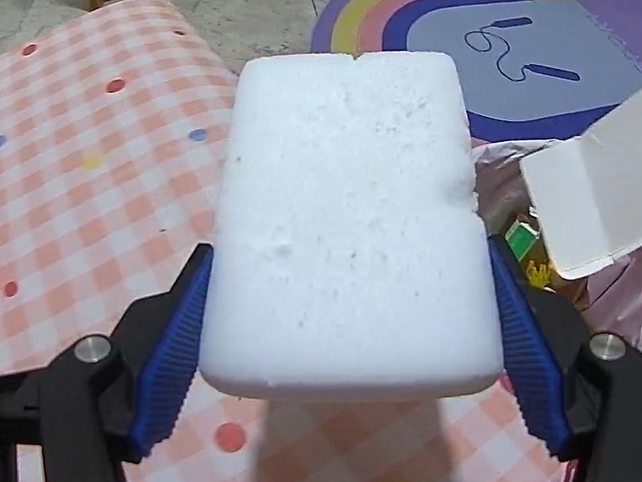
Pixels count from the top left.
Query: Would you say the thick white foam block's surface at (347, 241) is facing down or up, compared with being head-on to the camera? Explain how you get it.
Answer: Normal (right, down, forward): x=-0.07, y=-0.44, z=-0.90
Result: up
